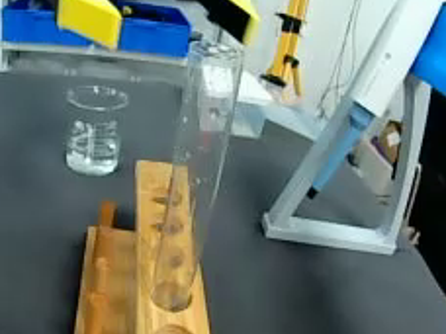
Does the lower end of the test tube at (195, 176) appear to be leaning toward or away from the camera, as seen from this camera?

Away from the camera

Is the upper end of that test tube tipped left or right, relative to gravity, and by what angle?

Left by 3°

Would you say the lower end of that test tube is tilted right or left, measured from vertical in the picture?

Left

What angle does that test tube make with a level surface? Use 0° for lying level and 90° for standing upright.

87°

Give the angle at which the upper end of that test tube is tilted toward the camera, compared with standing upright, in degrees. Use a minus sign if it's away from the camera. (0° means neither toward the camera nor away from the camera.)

-2

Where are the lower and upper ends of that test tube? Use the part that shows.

(167, 310) and (216, 40)

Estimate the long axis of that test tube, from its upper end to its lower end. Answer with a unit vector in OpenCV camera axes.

[-0.20, 0.89, 0.42]

